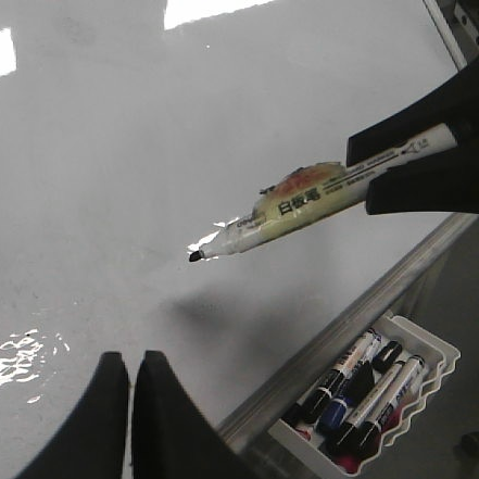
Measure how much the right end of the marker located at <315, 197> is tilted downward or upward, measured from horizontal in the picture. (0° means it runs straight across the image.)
Upward by 27 deg
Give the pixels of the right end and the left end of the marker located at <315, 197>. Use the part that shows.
<465, 121> and <189, 260>
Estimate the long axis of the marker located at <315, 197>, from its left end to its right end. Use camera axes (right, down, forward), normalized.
(0.87, -0.45, -0.19)
